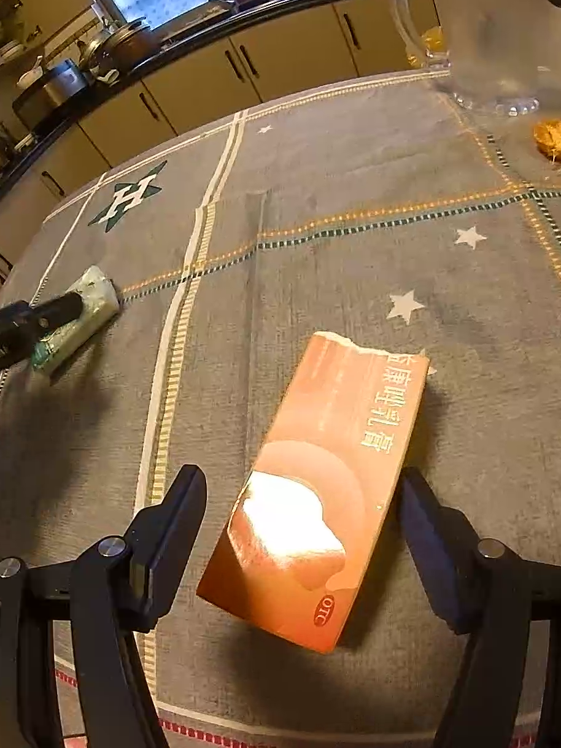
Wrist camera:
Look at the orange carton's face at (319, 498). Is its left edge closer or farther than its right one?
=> farther
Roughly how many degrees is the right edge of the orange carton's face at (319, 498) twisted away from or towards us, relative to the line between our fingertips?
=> 16 degrees towards us
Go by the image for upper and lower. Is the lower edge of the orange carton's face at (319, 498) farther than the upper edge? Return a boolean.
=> false
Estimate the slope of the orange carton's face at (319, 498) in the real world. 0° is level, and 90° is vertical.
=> 3 degrees
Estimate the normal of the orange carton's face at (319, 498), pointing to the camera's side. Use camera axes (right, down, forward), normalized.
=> x=-0.30, y=-0.48, z=-0.82
